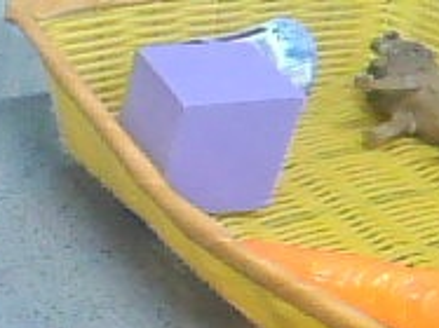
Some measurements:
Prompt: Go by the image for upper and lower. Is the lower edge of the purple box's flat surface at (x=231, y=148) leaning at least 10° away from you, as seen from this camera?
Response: Yes

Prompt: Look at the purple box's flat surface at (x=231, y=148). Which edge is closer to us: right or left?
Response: Left

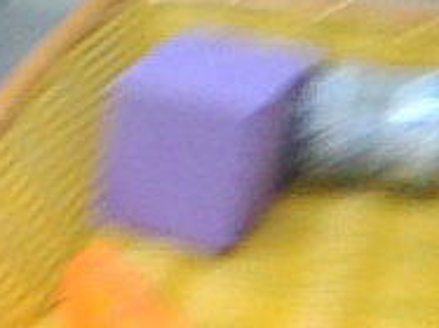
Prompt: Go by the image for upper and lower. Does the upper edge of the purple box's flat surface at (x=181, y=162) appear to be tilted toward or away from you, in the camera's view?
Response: Toward

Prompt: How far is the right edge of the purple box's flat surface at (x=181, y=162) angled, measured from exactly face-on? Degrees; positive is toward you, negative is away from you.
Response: 24

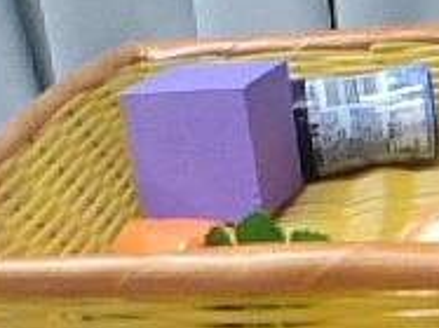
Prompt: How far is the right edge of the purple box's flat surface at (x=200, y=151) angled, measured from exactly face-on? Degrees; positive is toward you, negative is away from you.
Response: 24

